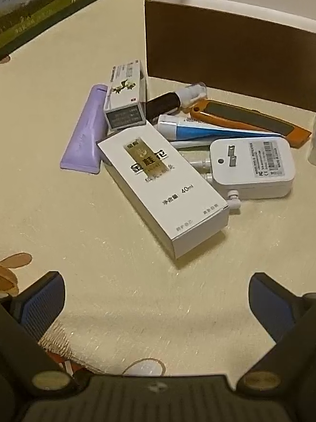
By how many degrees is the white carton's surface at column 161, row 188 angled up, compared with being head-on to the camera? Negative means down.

36

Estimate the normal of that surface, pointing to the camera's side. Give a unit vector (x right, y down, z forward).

(-0.13, -0.54, -0.83)

